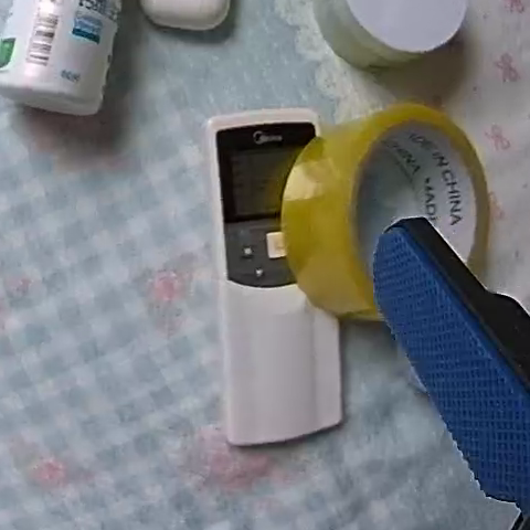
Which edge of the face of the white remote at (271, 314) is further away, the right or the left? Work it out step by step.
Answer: Normal (right, down, forward): (0.30, 0.05, -0.95)
Result: The right edge.
